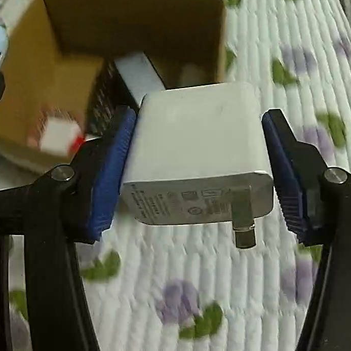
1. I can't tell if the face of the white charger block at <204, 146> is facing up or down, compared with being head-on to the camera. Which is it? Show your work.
Normal (right, down, forward): (-0.17, -0.59, -0.79)
Result: Up.
